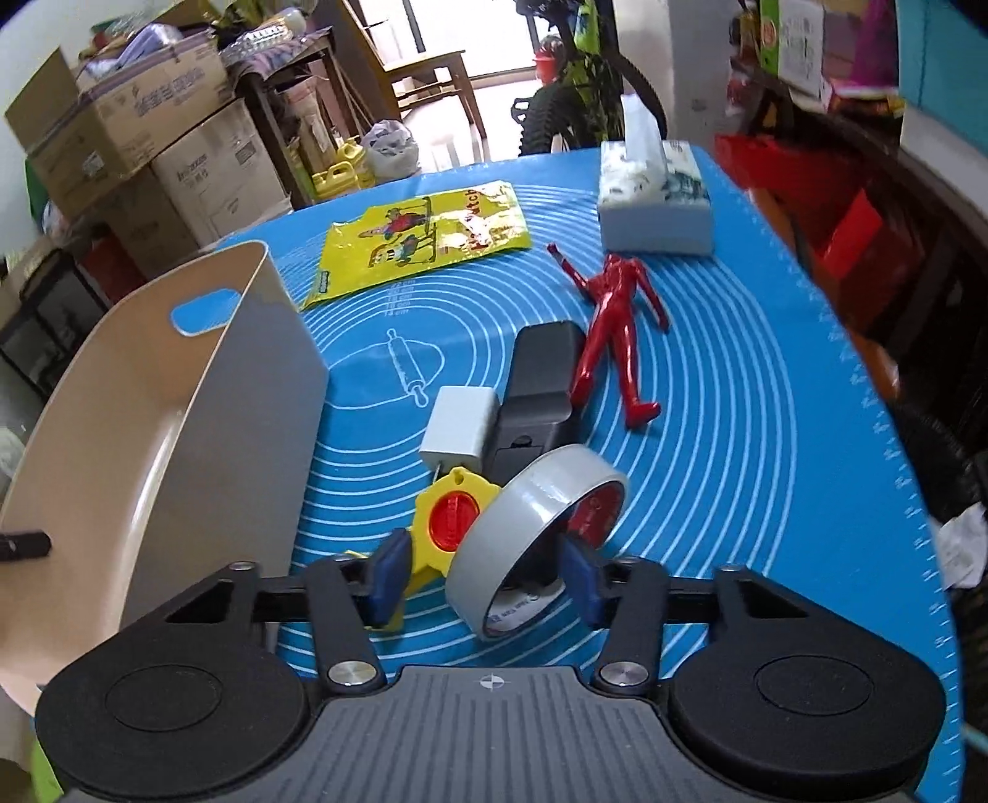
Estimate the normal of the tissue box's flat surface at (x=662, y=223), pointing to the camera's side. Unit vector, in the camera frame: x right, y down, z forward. x=-0.21, y=0.77, z=-0.61
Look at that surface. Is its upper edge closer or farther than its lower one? closer
